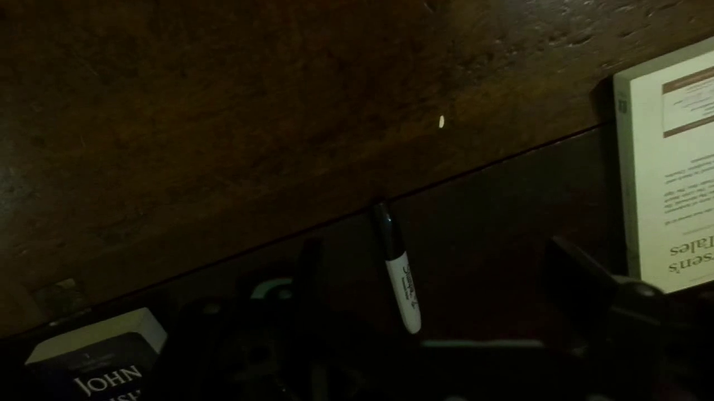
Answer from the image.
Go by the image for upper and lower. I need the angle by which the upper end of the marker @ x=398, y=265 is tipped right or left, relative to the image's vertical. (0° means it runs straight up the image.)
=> 15° left.
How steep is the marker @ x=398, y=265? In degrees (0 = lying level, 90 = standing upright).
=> 3°.
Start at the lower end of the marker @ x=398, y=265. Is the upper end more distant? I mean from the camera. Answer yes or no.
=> No.
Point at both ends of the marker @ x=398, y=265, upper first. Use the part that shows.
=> x=381, y=202 and x=416, y=333
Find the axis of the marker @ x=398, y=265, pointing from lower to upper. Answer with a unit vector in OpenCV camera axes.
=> x=-0.26, y=-0.88, z=-0.41
